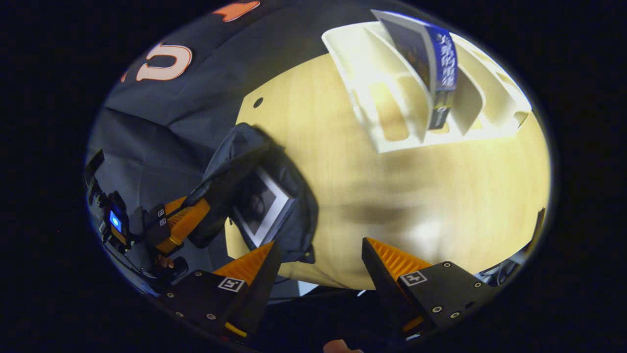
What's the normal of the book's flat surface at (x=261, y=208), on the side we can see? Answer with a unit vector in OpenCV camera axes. [-0.49, -0.11, -0.86]
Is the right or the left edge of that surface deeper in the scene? Left
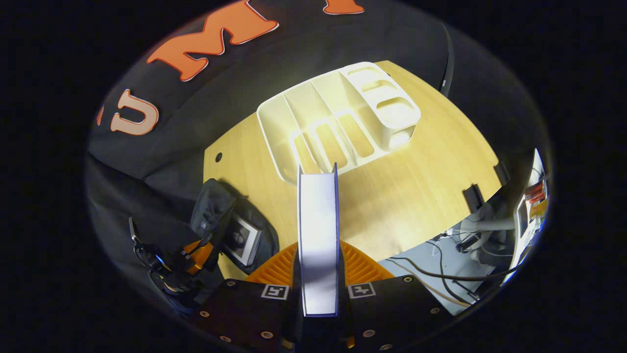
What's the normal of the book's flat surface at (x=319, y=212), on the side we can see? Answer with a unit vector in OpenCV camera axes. [-0.04, -0.20, -0.98]
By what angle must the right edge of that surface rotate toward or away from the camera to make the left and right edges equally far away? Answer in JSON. {"turn": "none", "degrees": 0}
